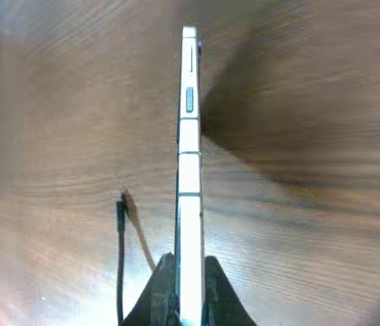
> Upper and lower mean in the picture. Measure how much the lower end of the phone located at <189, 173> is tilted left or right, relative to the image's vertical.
0 degrees
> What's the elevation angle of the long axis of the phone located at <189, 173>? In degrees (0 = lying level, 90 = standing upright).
24 degrees
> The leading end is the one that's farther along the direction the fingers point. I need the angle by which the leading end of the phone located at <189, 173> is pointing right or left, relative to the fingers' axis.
1 degree left
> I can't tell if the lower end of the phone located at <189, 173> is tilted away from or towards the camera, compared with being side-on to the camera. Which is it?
towards the camera
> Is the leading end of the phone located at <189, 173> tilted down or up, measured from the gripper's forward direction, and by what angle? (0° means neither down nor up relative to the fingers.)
32 degrees up
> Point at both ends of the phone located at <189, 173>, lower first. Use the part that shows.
<189, 324> and <189, 26>
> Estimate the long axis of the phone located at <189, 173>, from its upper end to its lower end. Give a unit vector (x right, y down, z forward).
[0.00, 0.83, -0.55]
